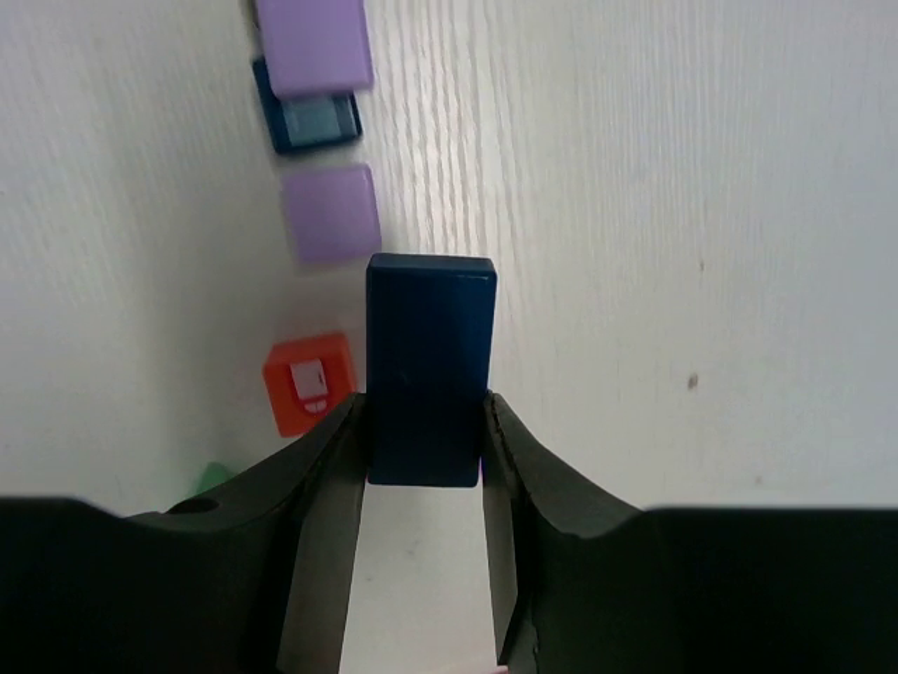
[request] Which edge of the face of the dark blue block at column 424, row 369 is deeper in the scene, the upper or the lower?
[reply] lower
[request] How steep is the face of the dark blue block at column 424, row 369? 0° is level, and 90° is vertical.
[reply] 12 deg
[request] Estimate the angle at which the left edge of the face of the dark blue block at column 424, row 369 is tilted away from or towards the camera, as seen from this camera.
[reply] 3 deg away
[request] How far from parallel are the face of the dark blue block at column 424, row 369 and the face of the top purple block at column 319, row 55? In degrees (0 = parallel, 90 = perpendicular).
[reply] 11 deg
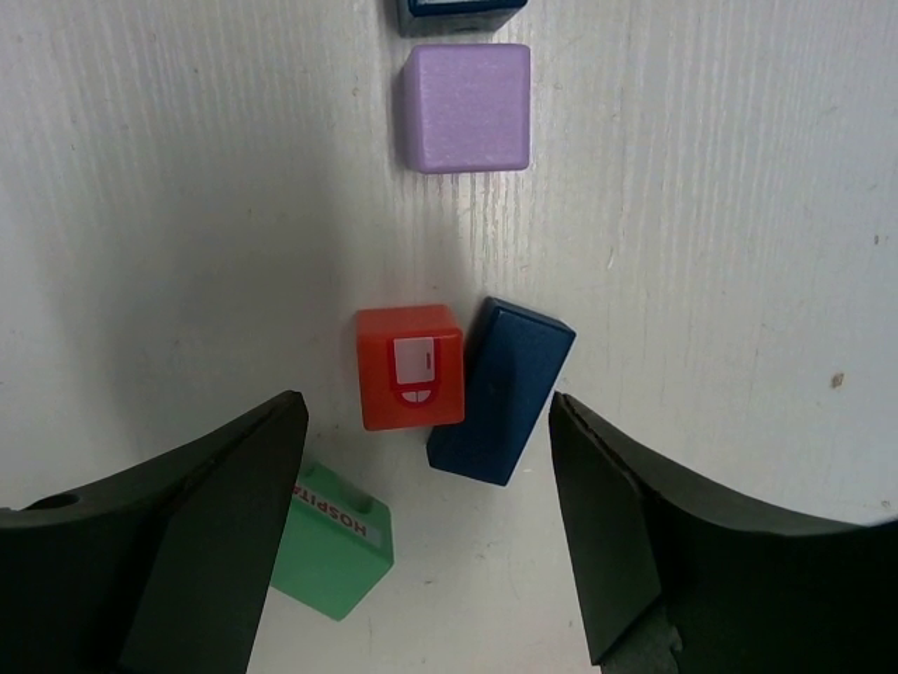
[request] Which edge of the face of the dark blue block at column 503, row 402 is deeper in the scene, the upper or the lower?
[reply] lower
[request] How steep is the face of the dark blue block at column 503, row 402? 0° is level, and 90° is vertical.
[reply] 2 deg
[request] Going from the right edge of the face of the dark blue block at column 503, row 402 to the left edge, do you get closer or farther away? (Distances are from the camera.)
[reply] closer
